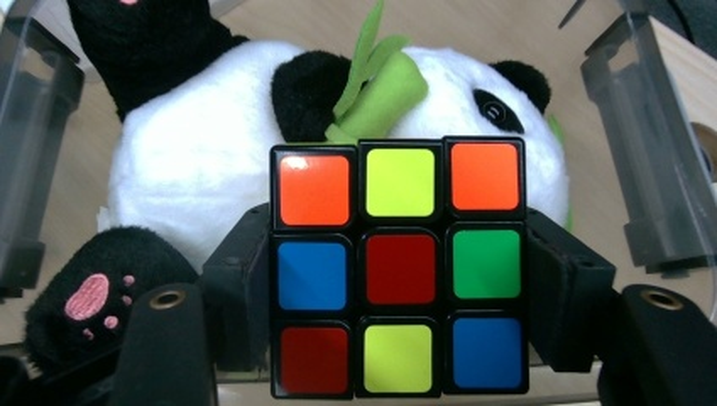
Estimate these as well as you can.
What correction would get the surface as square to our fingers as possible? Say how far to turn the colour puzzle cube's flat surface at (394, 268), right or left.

Turn it 1 degree right.

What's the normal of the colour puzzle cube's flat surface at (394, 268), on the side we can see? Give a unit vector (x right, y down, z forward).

x=-0.01, y=-0.05, z=-1.00

